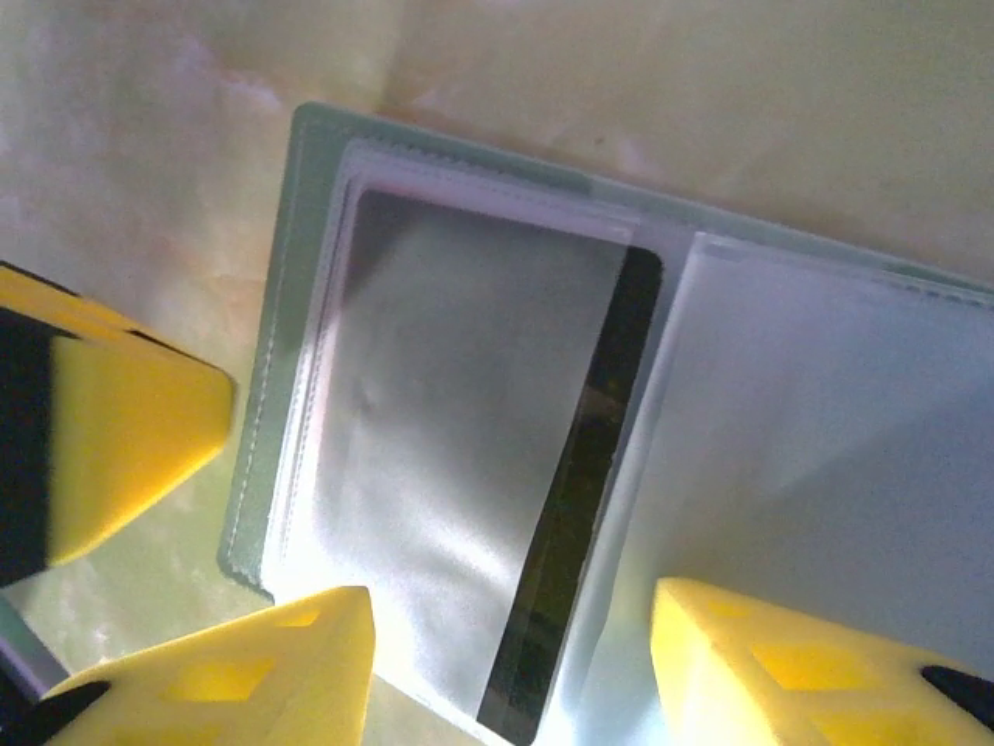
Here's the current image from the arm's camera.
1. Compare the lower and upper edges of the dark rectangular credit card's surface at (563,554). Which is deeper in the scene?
lower
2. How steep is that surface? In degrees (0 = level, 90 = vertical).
5°
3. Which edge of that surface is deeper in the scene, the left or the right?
left
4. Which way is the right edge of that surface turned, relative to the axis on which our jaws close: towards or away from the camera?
towards
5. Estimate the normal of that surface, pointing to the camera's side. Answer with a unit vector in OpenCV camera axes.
(-0.39, 0.14, -0.91)
